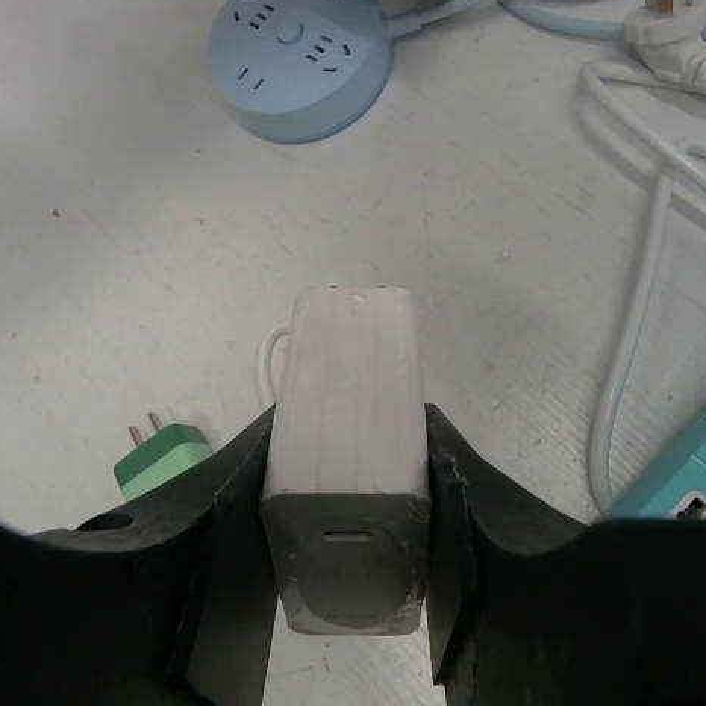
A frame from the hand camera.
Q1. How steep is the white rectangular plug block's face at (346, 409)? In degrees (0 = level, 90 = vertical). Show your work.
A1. Normal (right, down, forward): (-0.05, -0.70, -0.71)
Up: (-0.30, -0.23, -0.92)
Result: 33°

